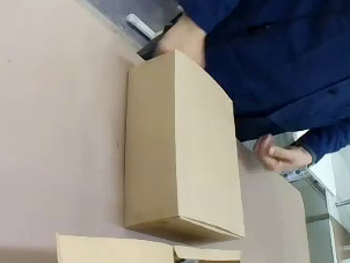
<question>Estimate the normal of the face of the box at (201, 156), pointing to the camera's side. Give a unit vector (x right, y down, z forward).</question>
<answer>[0.82, -0.27, -0.51]</answer>
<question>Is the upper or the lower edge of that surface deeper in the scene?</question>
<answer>The upper edge.</answer>
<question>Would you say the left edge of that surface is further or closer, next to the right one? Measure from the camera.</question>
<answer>Closer.</answer>
